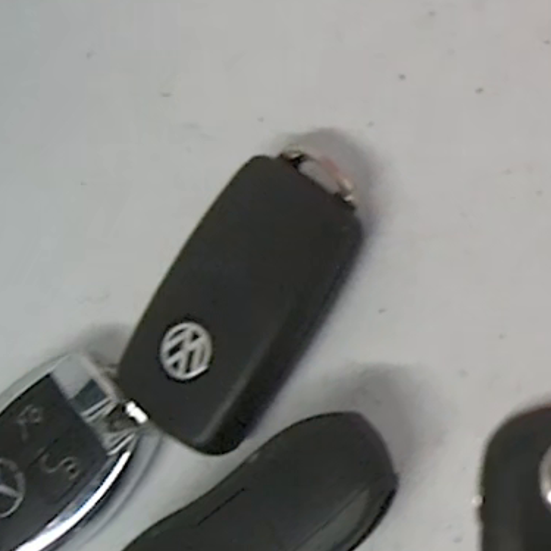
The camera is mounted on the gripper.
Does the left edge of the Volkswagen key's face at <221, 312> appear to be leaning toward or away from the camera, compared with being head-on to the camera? Away.
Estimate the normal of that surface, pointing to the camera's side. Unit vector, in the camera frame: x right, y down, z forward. (-0.52, -0.27, -0.81)
